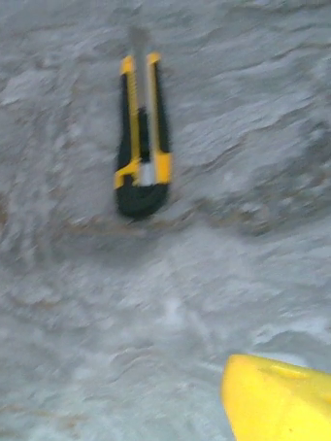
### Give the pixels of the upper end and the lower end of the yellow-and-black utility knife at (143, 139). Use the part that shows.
(144, 53) and (141, 219)

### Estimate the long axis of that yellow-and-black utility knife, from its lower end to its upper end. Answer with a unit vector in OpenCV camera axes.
[-0.01, -0.91, 0.41]

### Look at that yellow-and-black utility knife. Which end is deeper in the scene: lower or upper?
Upper.

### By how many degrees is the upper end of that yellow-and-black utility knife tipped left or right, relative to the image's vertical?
1° right.

